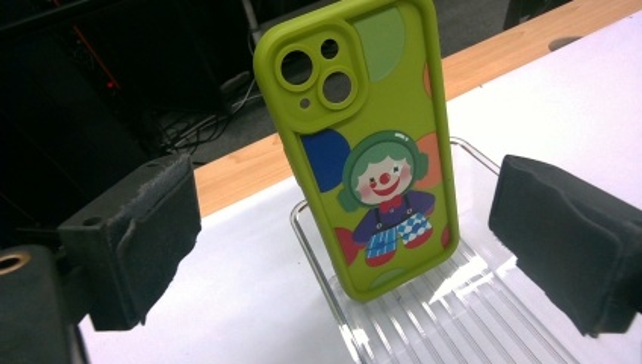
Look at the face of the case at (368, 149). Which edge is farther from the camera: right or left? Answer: right
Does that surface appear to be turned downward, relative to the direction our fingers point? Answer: yes
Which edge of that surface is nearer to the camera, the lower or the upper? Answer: upper
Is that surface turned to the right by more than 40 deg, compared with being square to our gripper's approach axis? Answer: no
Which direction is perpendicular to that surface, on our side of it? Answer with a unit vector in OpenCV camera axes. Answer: (0.30, 0.42, -0.85)
